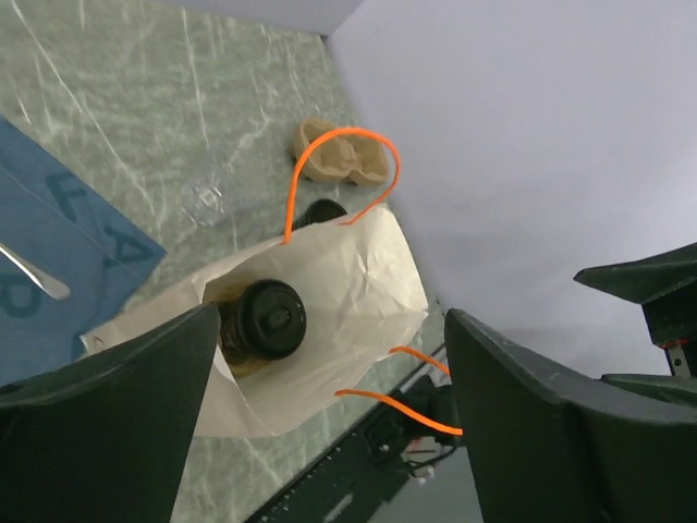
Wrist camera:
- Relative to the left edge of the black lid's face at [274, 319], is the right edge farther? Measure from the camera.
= Yes.
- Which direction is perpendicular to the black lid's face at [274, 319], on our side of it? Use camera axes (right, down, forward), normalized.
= [0.64, -0.21, -0.74]
